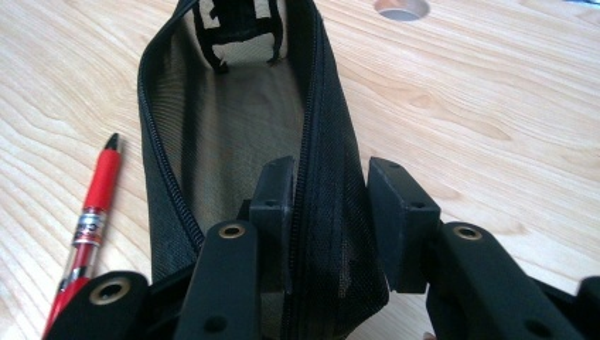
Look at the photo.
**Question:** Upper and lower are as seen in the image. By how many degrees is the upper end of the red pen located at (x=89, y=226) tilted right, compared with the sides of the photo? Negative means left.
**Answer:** 17

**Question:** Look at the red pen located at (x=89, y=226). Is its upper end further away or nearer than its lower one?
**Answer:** further away

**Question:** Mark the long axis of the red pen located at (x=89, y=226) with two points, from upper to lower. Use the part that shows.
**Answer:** (x=118, y=134) and (x=55, y=335)

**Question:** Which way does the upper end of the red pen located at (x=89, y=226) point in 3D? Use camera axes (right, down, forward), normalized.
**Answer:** [-0.12, -0.80, 0.58]

